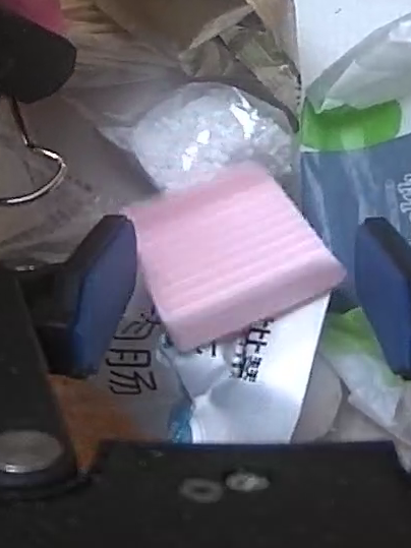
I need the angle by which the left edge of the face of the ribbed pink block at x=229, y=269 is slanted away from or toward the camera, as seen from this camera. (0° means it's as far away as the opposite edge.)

1° away.

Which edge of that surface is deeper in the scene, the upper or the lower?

Lower.

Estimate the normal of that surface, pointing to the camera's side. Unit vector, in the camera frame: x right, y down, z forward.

(-0.05, 0.17, -0.98)

